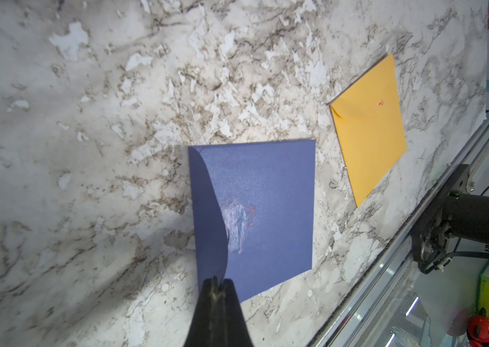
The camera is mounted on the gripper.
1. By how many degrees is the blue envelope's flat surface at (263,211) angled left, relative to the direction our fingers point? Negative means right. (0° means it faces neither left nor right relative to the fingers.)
-28
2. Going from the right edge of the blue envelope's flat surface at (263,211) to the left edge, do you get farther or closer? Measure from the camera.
closer
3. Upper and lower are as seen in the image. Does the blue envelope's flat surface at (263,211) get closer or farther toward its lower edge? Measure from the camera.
farther
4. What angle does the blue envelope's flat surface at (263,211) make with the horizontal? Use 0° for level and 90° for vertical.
0°
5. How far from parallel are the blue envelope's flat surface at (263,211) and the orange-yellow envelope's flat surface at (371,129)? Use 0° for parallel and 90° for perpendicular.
1°
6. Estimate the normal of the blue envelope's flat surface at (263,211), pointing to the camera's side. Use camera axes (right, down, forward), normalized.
(0.58, 0.09, -0.81)
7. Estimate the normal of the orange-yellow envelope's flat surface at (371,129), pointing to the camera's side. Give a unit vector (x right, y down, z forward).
(0.57, 0.11, -0.81)
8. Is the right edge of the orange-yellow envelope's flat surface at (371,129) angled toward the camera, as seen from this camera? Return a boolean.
false
